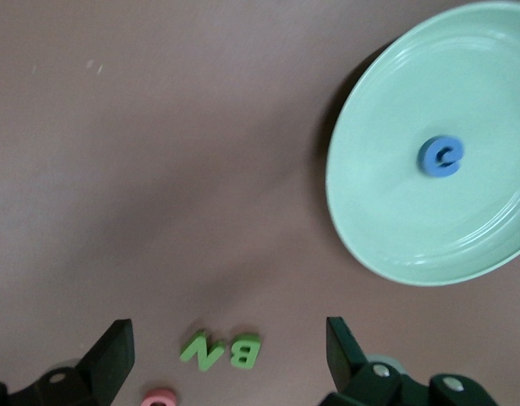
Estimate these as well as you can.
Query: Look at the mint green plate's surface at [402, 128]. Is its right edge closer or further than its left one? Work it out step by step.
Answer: Normal (right, down, forward): (0.12, 0.31, -0.94)
Result: further
